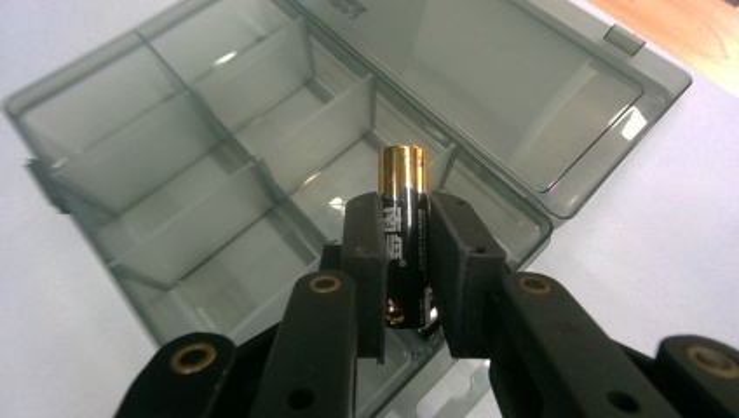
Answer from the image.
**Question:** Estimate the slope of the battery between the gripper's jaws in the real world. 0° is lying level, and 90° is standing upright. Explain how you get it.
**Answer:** Ends: lower (410, 328); upper (406, 145)
Axis, upper to lower (right, down, forward): (0.02, 1.00, -0.06)
Up: (-0.01, -0.37, -0.93)
Result: 18 degrees

